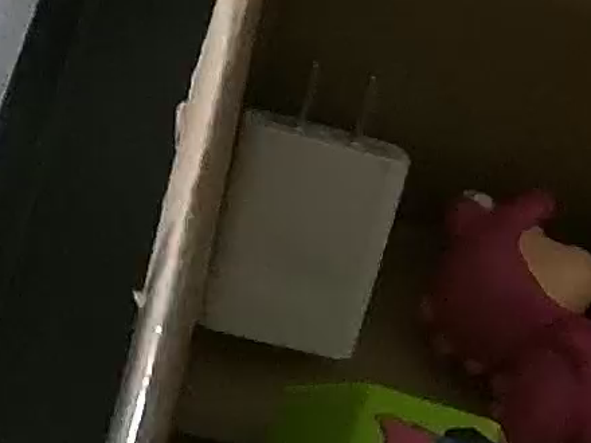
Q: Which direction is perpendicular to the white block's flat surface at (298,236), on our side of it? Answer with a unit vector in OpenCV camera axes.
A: x=0.11, y=0.18, z=-0.98
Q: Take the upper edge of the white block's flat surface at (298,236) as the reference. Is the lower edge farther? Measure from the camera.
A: yes
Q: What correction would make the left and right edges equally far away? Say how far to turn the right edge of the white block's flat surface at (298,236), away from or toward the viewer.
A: turn it toward the viewer by 7°
